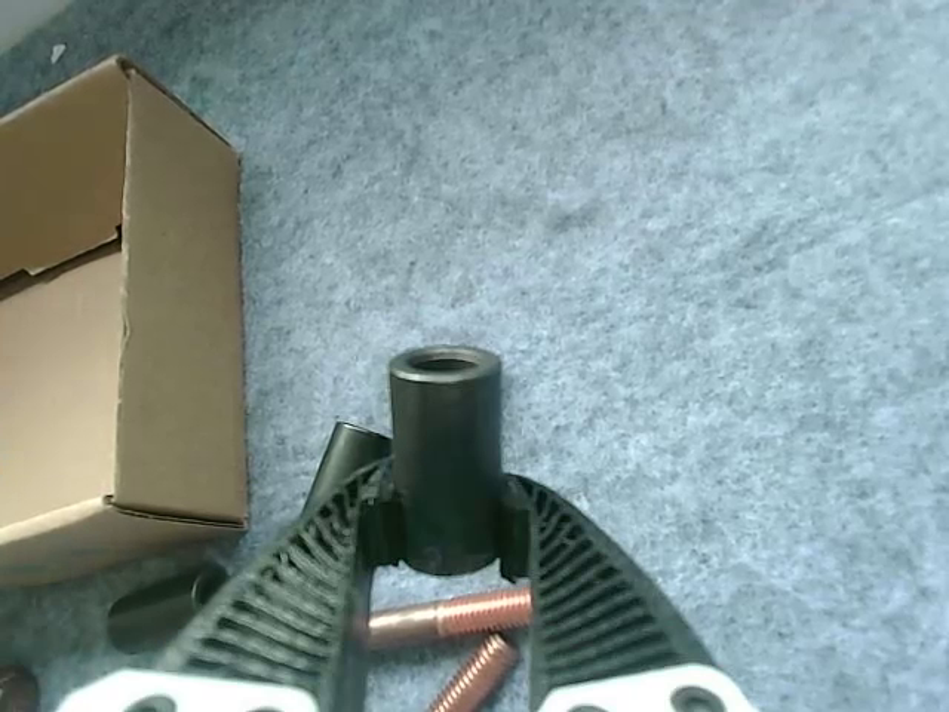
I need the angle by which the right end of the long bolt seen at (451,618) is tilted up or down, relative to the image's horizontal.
Up by 9 deg.
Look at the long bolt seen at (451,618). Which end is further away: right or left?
The left end.
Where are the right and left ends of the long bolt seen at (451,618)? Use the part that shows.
(532,605) and (368,632)
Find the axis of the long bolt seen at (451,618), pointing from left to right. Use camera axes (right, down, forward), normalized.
x=0.94, y=-0.24, z=-0.24
